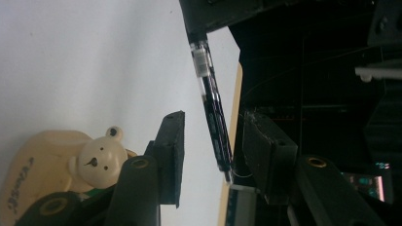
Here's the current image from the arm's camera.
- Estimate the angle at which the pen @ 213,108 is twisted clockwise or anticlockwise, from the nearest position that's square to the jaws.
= 14° anticlockwise.
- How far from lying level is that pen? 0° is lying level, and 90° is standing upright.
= 5°.
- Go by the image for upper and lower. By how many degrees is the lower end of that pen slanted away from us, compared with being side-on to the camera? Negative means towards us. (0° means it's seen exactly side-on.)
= 10
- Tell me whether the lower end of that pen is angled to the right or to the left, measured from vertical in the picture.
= Right.
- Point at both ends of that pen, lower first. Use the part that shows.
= 229,183 and 196,31
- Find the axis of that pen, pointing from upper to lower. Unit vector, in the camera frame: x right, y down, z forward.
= (0.22, 0.96, 0.16)
